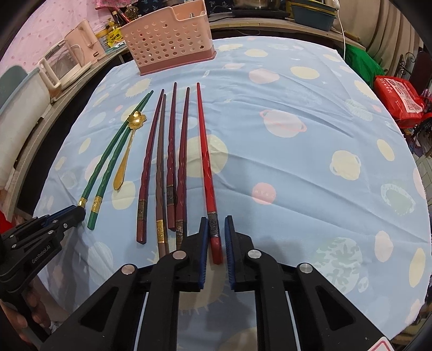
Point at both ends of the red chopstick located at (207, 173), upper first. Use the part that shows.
(198, 82) and (218, 264)
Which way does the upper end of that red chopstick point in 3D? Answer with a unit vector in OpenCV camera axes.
(-0.12, -0.85, 0.52)
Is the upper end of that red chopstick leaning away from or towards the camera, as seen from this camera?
away from the camera
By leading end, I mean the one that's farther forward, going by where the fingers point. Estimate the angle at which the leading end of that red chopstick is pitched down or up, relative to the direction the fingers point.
up by 46 degrees
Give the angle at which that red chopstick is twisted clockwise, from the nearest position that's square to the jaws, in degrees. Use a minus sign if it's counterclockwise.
-10
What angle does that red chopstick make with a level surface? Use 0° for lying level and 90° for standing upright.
1 degree
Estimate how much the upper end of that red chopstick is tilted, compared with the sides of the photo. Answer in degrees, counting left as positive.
6
